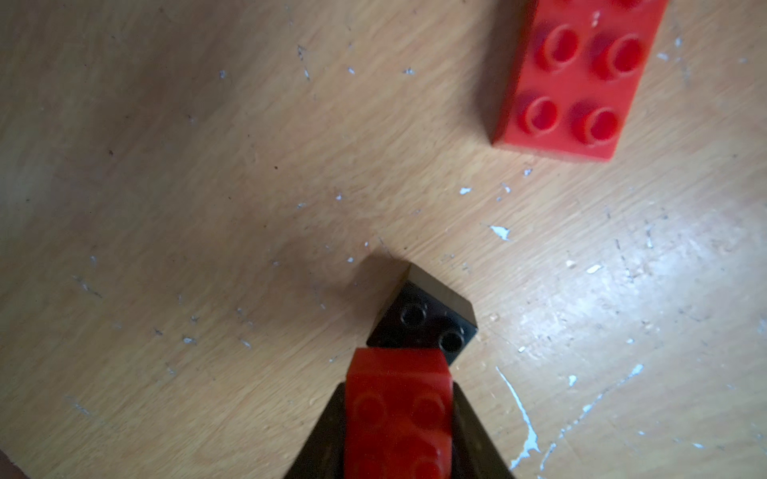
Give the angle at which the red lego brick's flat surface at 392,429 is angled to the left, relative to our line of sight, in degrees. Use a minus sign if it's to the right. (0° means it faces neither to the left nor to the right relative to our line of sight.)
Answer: 1
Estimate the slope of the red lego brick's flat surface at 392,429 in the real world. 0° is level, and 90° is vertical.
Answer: 27°.
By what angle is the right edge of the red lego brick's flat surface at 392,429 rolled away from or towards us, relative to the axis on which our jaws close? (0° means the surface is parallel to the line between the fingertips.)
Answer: 1° towards us.
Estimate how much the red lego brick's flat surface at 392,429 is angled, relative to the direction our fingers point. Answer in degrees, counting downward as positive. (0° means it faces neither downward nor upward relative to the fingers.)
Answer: -39
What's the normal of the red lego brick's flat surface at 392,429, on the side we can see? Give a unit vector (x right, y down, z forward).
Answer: (-0.05, -0.22, -0.97)
